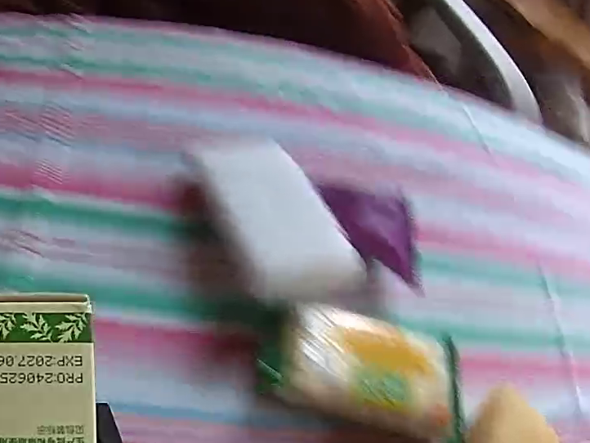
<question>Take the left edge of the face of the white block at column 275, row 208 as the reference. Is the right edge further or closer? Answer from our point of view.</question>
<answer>Further.</answer>
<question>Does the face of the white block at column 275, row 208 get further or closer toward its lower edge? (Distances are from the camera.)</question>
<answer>Closer.</answer>
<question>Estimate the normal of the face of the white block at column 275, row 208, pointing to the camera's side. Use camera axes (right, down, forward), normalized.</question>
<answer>x=0.25, y=-0.72, z=-0.65</answer>
